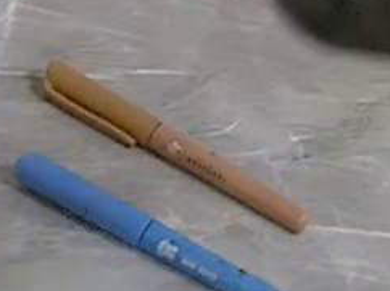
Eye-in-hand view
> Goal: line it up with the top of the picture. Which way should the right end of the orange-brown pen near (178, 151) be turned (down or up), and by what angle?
turn it 29 deg up
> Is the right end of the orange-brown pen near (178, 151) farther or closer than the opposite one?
closer
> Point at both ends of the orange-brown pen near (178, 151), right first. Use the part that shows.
(306, 223) and (41, 74)
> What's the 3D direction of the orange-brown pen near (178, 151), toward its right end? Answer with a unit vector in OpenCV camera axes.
x=0.85, y=0.48, z=-0.23
